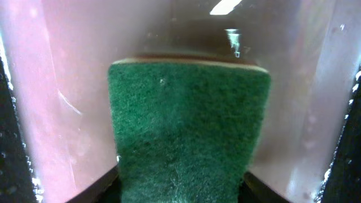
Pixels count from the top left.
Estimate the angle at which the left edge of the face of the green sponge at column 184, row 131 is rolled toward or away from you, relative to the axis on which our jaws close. 3° away from me
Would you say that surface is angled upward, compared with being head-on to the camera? No
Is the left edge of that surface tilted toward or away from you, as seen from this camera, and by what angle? 2° away from me
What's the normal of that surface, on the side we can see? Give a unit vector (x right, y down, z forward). x=-0.06, y=0.27, z=-0.96
